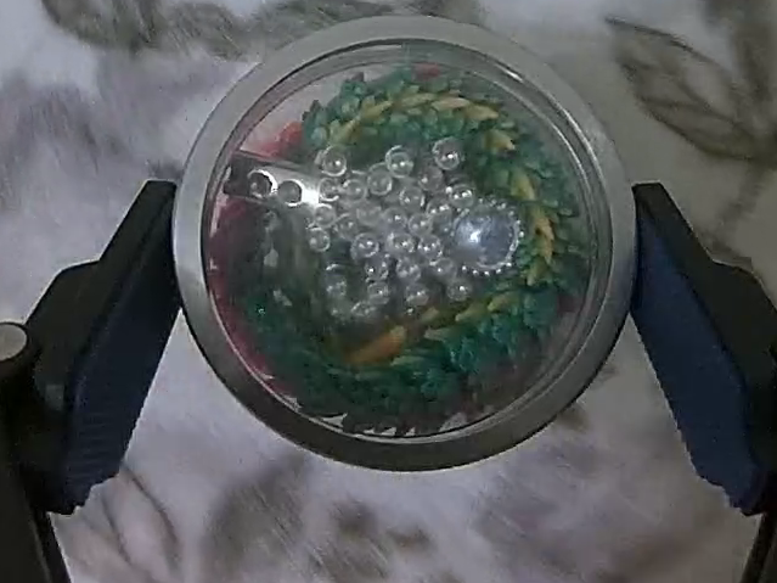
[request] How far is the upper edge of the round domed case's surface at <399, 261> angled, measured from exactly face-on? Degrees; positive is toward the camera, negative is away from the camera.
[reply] 0
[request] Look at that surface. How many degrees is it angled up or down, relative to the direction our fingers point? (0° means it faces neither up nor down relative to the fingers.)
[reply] Up by 35 degrees
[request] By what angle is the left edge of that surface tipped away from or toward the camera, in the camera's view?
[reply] Toward the camera by 7 degrees
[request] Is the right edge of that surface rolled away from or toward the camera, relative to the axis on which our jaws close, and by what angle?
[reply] Away from the camera by 6 degrees
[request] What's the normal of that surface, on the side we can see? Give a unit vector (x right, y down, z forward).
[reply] x=0.11, y=0.05, z=-0.99
